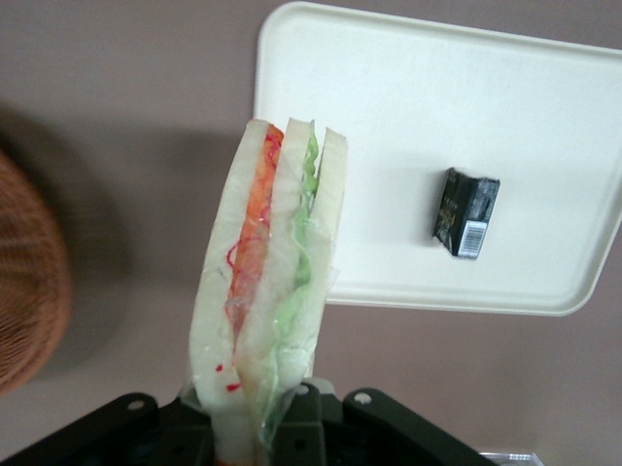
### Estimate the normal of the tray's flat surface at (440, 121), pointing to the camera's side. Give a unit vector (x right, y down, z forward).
[0.07, 0.31, -0.95]

